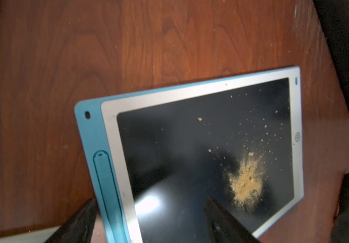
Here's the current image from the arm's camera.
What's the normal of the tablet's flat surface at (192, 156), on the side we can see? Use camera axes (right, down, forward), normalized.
(0.53, 0.03, -0.85)
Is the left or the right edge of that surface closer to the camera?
the left edge
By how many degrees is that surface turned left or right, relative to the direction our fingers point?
right by 24°
